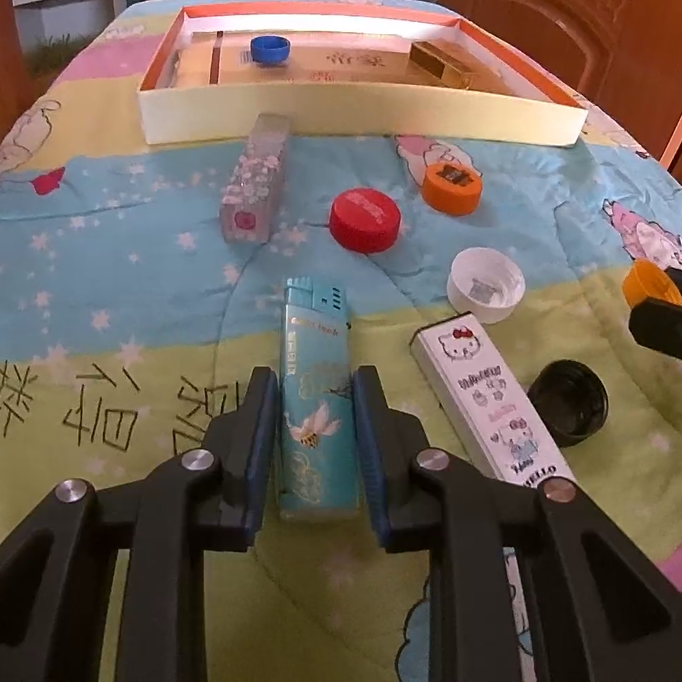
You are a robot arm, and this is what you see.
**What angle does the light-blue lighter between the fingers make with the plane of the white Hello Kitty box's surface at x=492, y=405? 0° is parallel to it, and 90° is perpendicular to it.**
5 deg.

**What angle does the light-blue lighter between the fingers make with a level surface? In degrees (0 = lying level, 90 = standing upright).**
5 deg.

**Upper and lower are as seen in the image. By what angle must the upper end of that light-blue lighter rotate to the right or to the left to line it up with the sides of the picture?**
0 deg.

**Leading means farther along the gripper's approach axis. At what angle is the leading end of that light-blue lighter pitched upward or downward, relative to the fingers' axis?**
Upward by 38 deg.

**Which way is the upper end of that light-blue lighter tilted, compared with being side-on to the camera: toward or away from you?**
Away from me.

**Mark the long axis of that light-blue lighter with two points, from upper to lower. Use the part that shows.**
x=315, y=277 and x=316, y=518

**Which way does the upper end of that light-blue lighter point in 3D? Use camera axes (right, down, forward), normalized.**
(-0.03, -0.89, 0.45)

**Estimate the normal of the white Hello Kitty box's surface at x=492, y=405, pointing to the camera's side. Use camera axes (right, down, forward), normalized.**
(0.10, -0.54, -0.84)

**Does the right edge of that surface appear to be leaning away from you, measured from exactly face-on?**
Yep.

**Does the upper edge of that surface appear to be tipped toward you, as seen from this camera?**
Nope.

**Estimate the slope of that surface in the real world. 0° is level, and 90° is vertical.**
2 deg.

